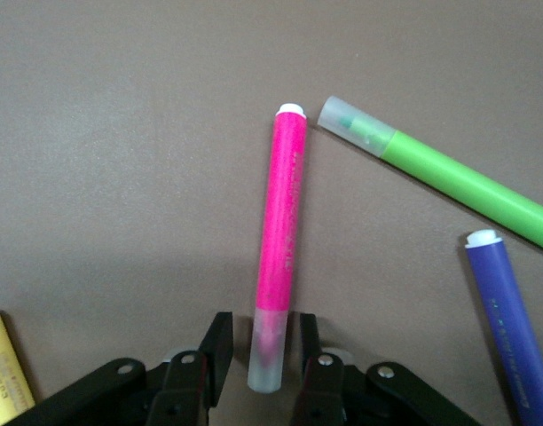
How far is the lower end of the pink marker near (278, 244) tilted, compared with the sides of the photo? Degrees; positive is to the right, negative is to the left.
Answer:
-6
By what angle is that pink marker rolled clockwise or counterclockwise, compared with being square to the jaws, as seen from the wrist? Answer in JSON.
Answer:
{"direction": "CW", "degrees": 7}
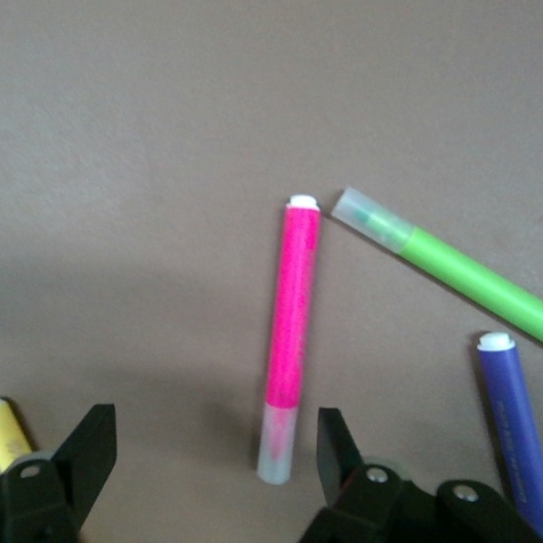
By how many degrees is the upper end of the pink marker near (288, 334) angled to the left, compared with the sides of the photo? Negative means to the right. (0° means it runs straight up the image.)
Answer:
-5
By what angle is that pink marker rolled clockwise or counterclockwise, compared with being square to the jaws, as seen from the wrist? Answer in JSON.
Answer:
{"direction": "CW", "degrees": 6}
